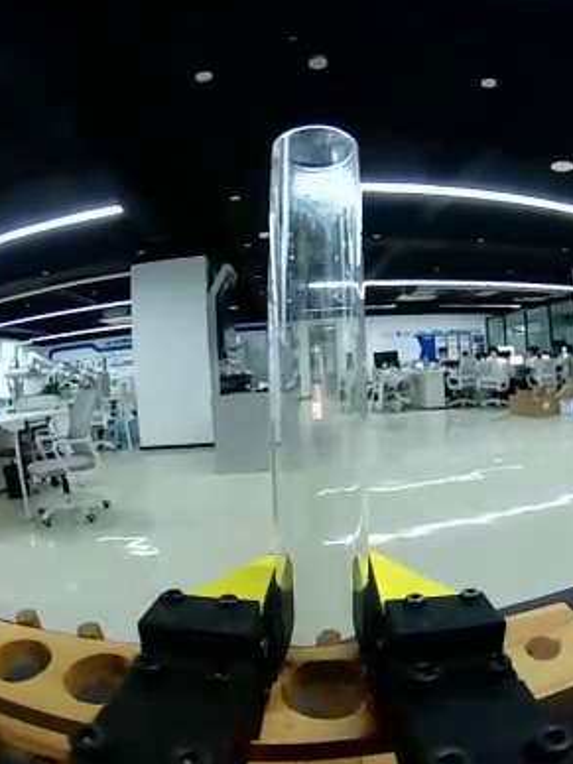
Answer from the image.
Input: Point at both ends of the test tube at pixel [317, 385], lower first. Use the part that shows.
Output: [319, 644] and [319, 126]
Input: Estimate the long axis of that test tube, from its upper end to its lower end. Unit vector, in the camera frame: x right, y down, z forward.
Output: [0.00, 1.00, -0.08]
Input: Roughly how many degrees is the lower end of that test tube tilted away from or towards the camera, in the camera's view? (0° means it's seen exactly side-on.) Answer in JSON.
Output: {"direction": "towards", "degrees": 6}
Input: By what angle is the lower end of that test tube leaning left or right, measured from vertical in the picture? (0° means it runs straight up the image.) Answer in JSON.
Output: {"direction": "none", "degrees": 0}
